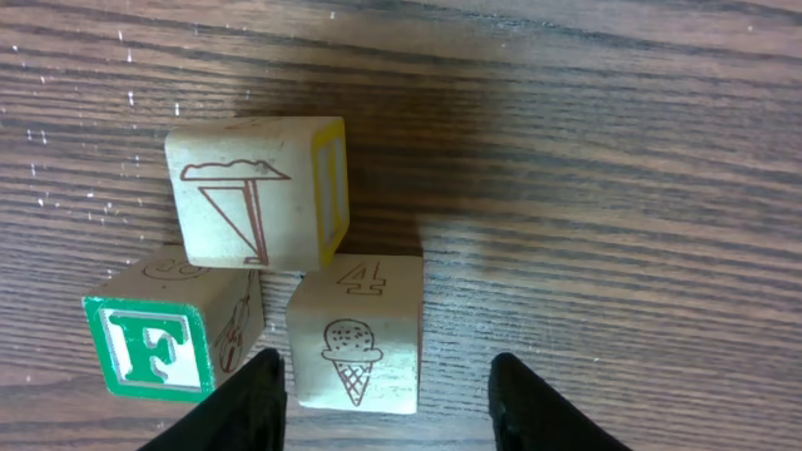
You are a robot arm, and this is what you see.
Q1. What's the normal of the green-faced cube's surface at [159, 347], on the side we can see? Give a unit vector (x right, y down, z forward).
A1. [-0.08, 0.34, -0.94]

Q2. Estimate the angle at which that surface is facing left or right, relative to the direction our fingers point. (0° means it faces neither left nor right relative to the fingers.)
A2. Left by 5°.

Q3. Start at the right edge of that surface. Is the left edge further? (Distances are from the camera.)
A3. Yep.

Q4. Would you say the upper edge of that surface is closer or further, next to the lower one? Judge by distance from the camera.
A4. Closer.

